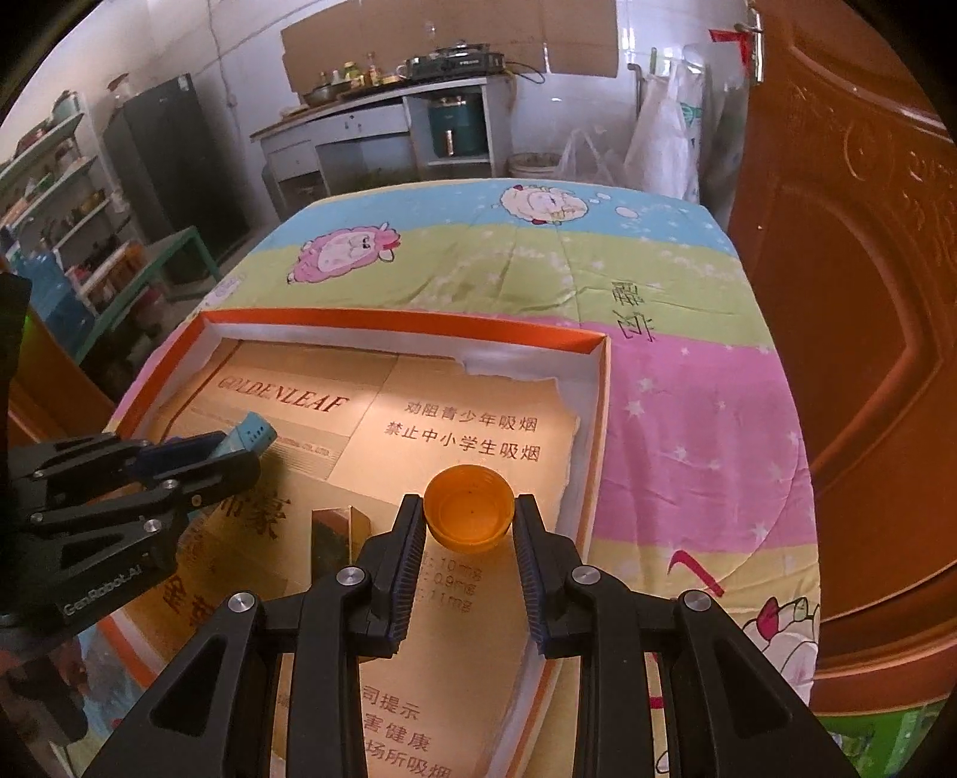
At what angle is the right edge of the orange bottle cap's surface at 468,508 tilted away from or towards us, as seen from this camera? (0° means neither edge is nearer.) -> 2 degrees towards
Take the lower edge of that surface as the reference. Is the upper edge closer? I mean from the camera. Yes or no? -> no
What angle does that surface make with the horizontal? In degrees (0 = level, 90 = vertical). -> 5 degrees
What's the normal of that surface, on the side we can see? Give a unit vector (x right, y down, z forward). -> (-0.02, -0.61, -0.79)
